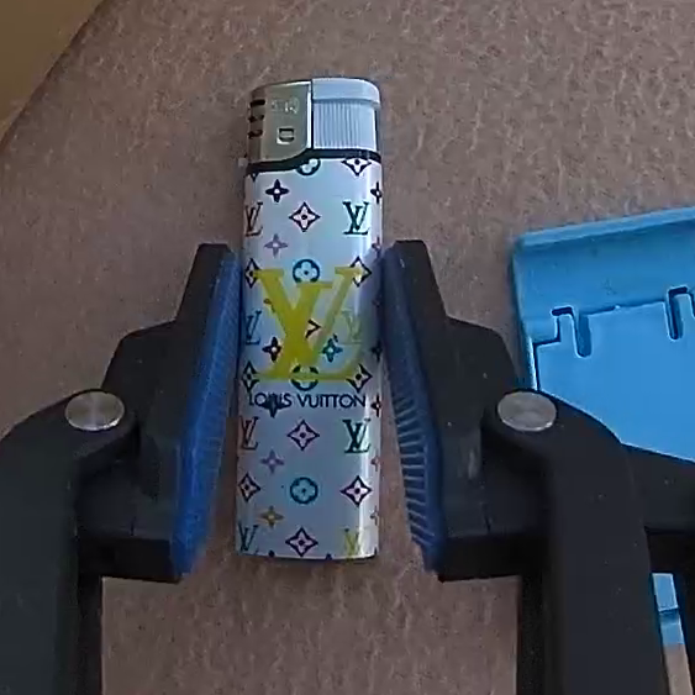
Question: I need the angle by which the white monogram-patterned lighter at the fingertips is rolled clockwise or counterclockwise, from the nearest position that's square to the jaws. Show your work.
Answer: Ends: upper x=311, y=78; lower x=307, y=560
Axis, lower to upper (right, down, forward): [0.00, -1.00, -0.04]
Fingers: [-0.05, -0.58, 0.81]
Result: 0 degrees.

